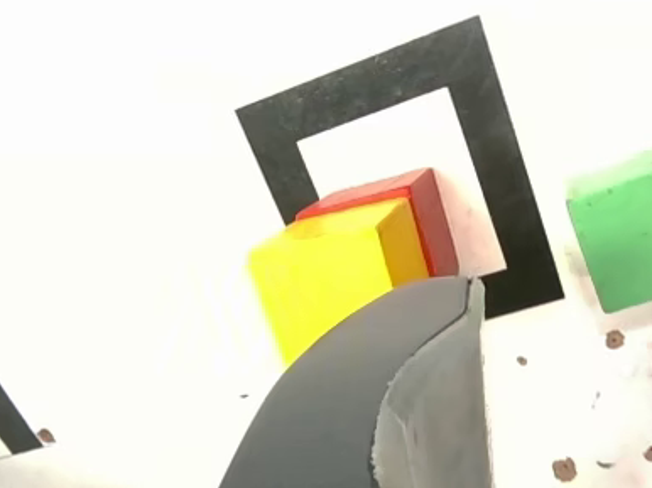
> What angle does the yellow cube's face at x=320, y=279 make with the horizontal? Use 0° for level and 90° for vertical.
2 deg
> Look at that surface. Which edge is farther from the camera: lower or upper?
lower
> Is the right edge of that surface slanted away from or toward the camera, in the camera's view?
toward
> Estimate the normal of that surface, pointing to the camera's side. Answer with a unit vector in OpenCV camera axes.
x=-0.33, y=0.24, z=-0.91
